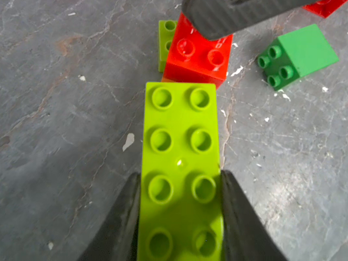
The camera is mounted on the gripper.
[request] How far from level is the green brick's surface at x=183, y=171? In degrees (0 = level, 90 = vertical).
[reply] 3°
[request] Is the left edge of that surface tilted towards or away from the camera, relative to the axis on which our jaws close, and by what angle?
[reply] towards the camera by 6°
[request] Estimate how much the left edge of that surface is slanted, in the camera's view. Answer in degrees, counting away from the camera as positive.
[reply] -7
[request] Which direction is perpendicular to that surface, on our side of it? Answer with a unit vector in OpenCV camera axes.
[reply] (0.08, -0.12, -0.99)
